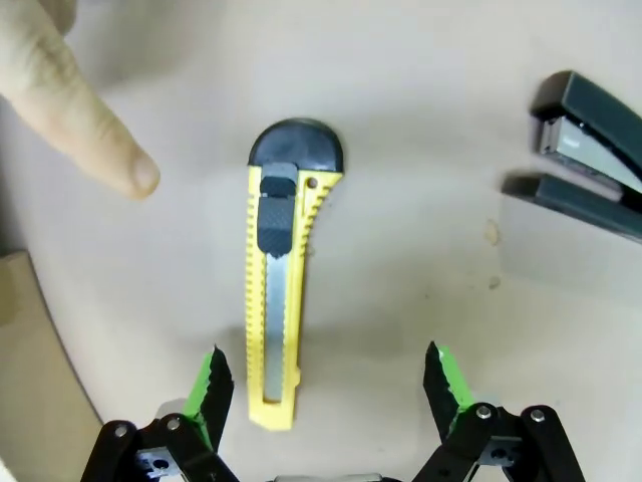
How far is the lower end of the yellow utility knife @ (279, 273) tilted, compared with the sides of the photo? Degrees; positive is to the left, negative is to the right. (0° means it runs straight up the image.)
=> 5
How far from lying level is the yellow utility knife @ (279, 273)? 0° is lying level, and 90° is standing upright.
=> 3°
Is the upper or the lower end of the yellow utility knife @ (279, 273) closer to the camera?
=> Upper
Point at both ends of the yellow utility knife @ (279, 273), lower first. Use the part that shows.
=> (267, 429) and (296, 117)
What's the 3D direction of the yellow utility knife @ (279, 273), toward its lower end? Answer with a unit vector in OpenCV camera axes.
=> (-0.13, 0.95, 0.29)
